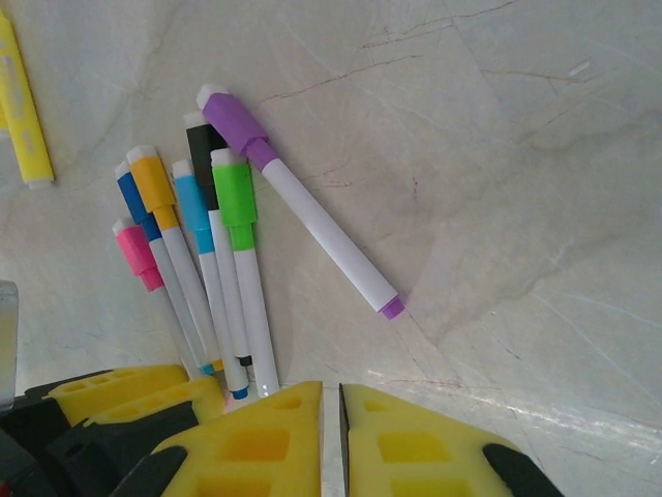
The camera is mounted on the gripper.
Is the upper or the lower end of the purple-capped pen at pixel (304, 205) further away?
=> The upper end
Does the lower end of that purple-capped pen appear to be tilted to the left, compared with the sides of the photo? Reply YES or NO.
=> NO
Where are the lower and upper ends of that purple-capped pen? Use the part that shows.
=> (396, 316) and (203, 85)
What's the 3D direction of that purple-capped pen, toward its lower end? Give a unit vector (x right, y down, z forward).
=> [0.63, 0.76, -0.13]
